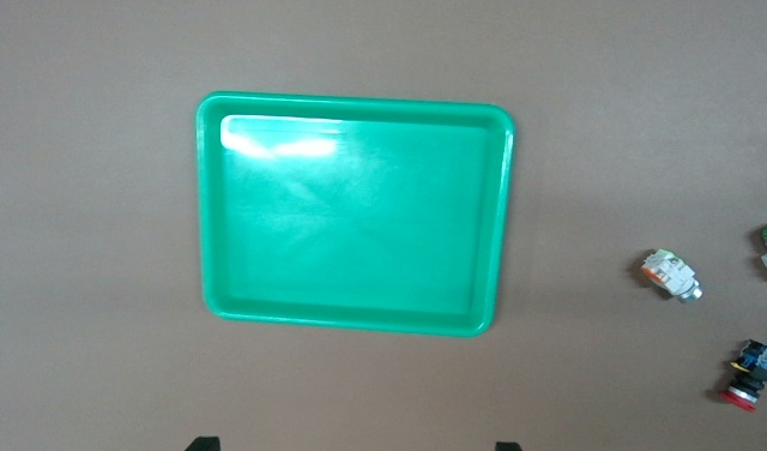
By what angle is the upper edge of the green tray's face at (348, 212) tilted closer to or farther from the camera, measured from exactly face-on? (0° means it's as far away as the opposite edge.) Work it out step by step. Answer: Normal (right, down, forward): x=-0.07, y=0.12, z=-0.99
Result: closer by 6°
